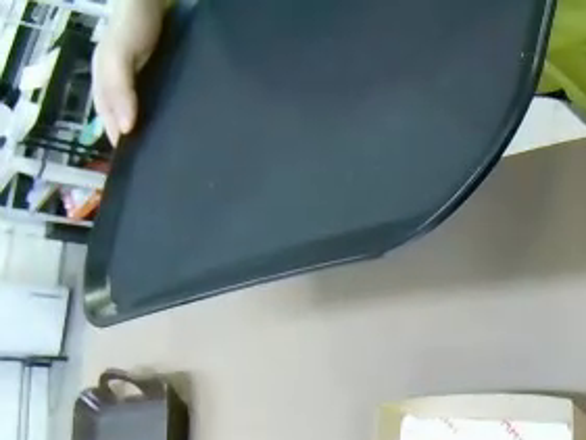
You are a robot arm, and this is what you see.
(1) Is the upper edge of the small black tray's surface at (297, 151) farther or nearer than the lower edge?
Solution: Farther.
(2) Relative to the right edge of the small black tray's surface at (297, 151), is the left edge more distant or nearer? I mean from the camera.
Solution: More distant.
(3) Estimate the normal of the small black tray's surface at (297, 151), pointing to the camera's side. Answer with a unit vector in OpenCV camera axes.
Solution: x=-0.79, y=-0.27, z=-0.55
